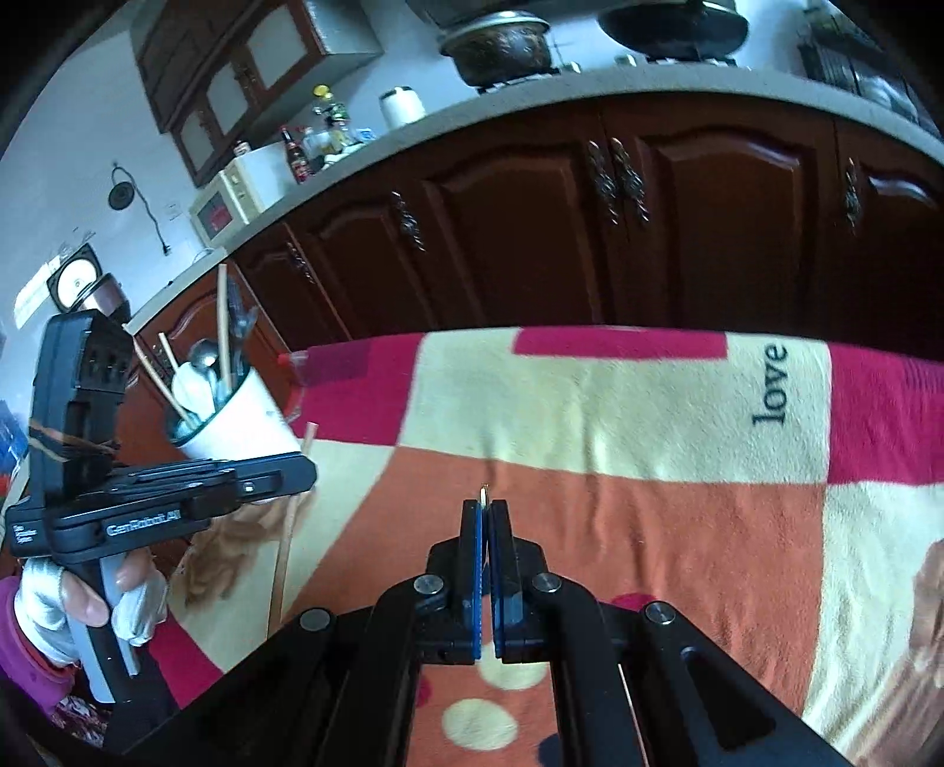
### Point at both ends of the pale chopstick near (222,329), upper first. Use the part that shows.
(222,263) and (228,395)

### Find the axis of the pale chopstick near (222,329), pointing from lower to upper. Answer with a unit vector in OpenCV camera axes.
x=0.15, y=-0.93, z=-0.34

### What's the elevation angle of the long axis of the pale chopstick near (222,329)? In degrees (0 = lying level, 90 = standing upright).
57 deg

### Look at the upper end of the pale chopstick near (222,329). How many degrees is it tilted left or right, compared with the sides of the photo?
2 deg left

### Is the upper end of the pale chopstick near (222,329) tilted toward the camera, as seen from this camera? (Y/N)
Y

